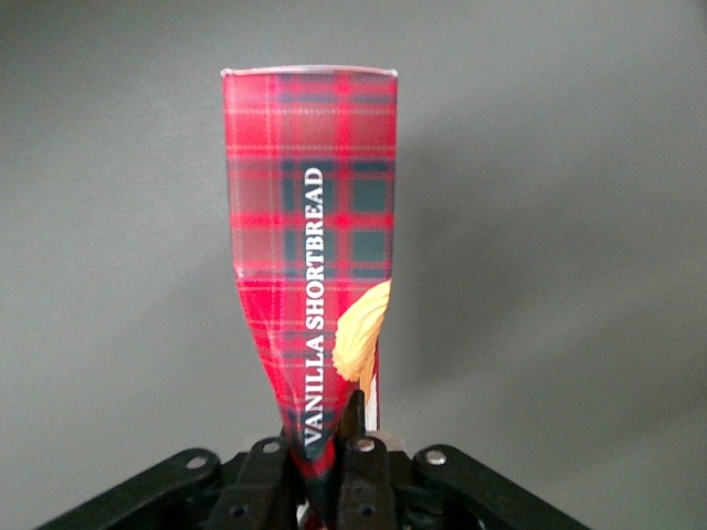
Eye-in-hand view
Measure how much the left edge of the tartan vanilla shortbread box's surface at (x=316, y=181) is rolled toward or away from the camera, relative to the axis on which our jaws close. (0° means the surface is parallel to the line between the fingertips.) 1° toward the camera
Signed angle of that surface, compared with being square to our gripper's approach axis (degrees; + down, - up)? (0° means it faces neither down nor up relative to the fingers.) 3
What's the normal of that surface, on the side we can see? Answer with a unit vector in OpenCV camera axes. (0.02, 0.20, -0.98)
